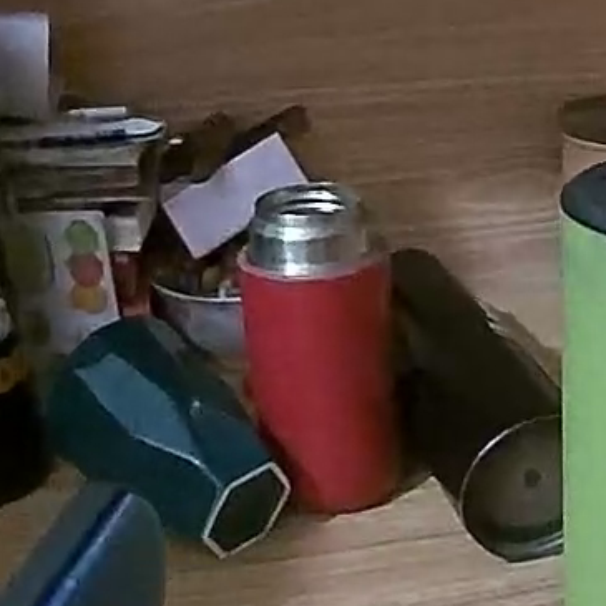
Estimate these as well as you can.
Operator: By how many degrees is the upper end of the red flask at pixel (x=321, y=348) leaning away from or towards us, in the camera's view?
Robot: towards us by 21°
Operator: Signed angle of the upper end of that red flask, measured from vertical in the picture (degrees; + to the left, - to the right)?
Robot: 10
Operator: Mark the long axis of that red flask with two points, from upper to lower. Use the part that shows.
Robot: (x=295, y=182) and (x=351, y=512)
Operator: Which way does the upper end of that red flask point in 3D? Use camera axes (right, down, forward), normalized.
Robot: (-0.15, -0.94, -0.31)
